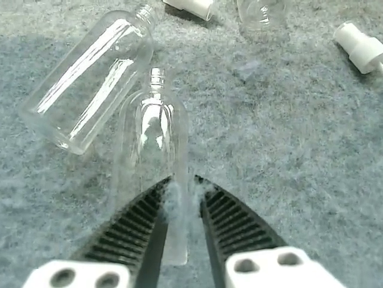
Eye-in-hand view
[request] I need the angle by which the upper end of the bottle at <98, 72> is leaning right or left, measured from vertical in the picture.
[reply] 37 degrees right.
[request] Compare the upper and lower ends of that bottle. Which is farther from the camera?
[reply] Upper.
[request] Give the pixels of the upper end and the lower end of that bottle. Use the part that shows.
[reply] <149, 5> and <47, 140>
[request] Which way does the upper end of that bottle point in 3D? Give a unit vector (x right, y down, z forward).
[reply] x=0.42, y=-0.82, z=0.37
